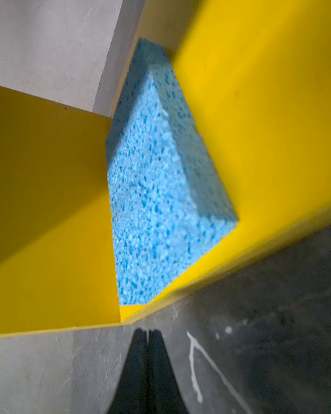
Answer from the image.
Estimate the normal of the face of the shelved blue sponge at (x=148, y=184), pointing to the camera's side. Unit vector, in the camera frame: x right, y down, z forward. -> (-0.86, -0.10, -0.50)
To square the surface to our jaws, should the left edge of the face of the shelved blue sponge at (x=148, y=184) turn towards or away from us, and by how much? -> turn it 64 degrees towards us
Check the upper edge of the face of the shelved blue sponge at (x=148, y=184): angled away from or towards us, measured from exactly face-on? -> away
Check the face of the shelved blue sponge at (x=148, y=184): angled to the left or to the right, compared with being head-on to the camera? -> left
